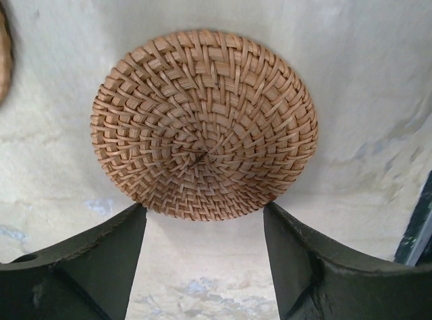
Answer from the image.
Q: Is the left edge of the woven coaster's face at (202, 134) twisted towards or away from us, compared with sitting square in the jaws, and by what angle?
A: 0°
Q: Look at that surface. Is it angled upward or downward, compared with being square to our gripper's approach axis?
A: upward
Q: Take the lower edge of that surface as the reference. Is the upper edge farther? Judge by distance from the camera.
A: nope
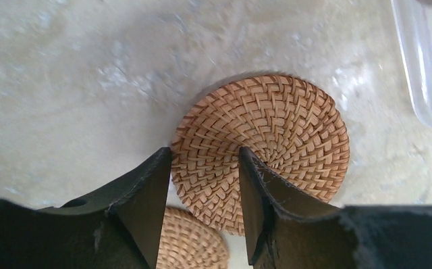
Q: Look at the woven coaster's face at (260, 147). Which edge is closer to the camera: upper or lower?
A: the upper edge
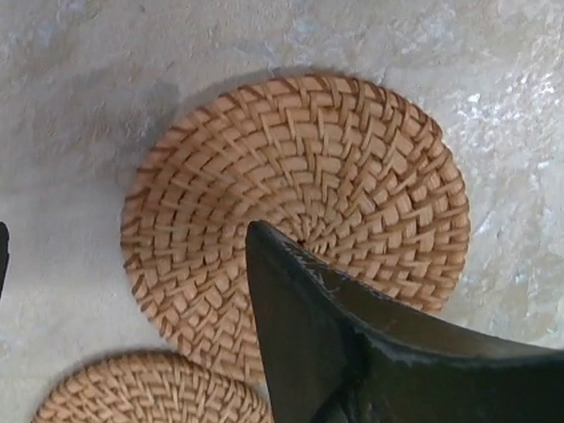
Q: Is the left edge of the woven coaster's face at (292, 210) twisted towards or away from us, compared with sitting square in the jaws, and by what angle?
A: away from us by 3°
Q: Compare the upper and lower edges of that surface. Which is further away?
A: the lower edge
